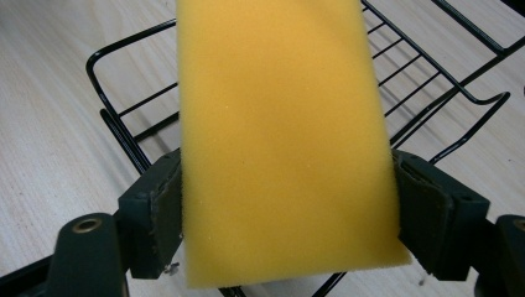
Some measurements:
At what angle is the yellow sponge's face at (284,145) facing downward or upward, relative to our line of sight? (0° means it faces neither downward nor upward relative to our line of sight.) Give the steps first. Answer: Normal (right, down, forward): (0.01, -0.13, -0.99)
Result: upward by 8 degrees
